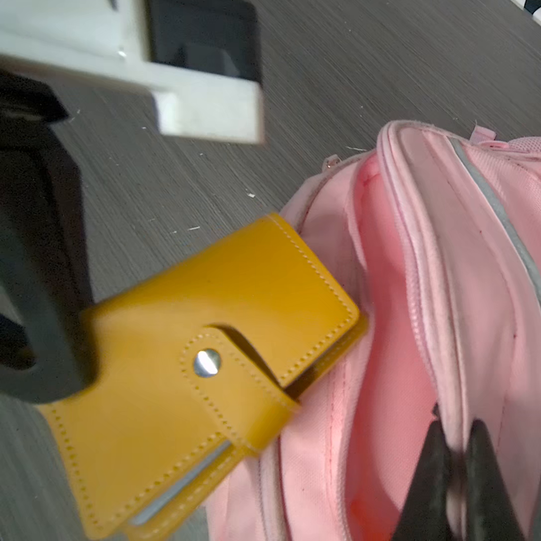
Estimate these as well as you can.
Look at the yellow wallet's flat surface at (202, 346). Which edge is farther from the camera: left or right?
Left.

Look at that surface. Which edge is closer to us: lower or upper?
Lower.

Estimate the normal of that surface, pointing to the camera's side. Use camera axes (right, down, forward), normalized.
[-0.26, -0.38, -0.89]

